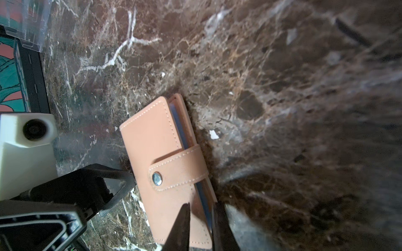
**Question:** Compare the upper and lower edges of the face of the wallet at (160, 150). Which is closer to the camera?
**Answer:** the upper edge

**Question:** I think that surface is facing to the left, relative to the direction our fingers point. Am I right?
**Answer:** yes

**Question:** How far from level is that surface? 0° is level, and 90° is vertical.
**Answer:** 5°

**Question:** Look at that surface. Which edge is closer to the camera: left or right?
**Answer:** the right edge

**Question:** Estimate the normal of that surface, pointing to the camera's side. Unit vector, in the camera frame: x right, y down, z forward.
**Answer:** (-0.51, 0.08, -0.86)

